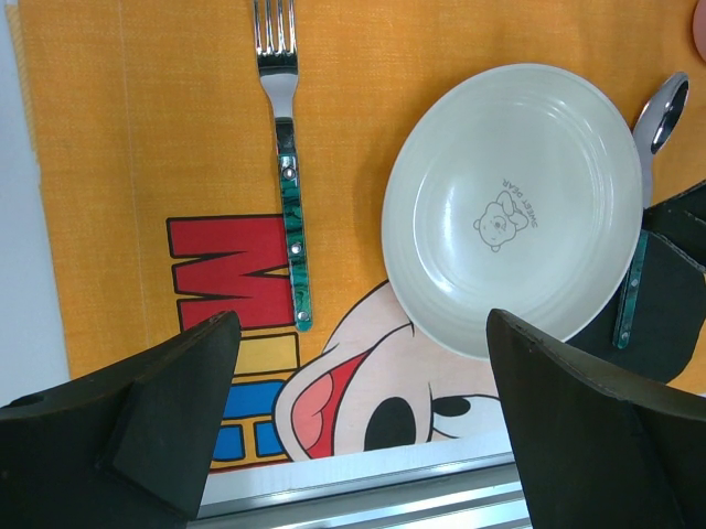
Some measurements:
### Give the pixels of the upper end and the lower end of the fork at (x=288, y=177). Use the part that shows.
(x=269, y=0) and (x=305, y=331)

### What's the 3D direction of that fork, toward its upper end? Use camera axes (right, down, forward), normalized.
[-0.08, -0.98, -0.19]

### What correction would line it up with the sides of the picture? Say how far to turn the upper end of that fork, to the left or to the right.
turn it 6° right

